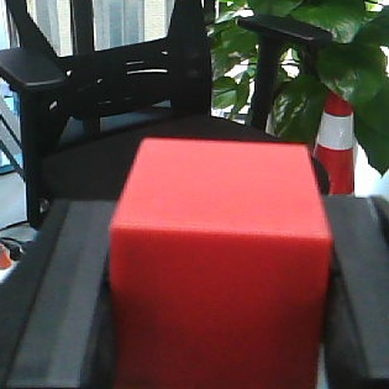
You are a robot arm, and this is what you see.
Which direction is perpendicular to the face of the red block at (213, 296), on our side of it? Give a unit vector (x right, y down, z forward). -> x=-0.03, y=0.53, z=-0.85
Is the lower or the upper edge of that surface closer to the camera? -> The upper edge.
